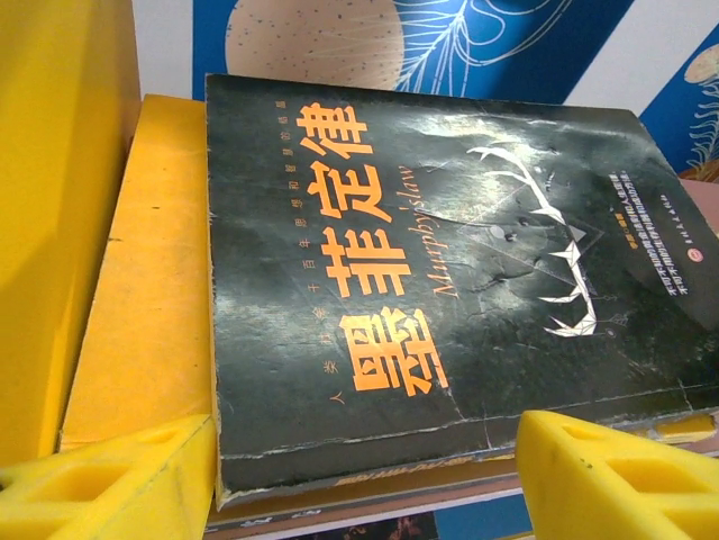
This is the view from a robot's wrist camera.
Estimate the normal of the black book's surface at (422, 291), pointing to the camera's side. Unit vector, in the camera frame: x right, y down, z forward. x=0.25, y=-0.58, z=-0.77
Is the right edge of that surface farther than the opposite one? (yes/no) Yes.
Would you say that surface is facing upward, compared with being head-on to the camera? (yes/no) Yes.
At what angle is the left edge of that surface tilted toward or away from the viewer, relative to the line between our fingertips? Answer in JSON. {"direction": "toward", "degrees": 16}
